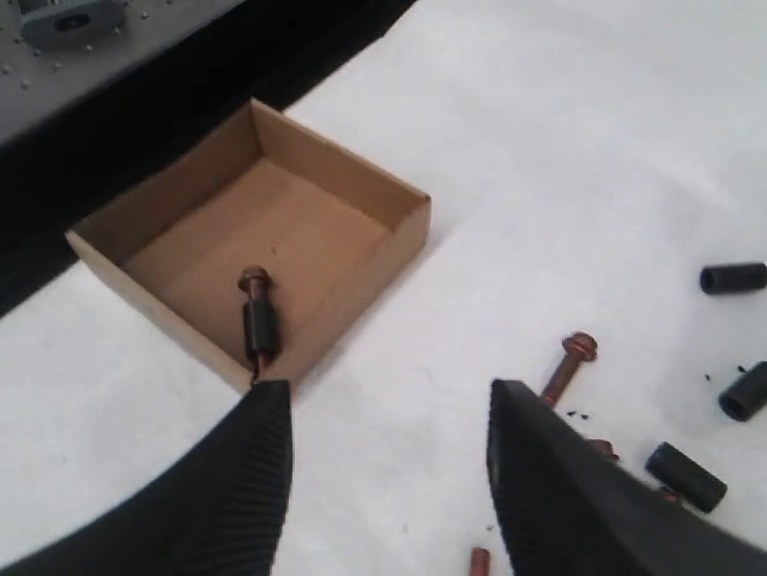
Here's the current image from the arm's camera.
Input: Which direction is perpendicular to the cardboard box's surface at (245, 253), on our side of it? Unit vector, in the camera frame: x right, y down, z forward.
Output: x=0.00, y=-0.51, z=-0.86
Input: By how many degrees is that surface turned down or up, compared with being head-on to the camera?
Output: Up by 35°.
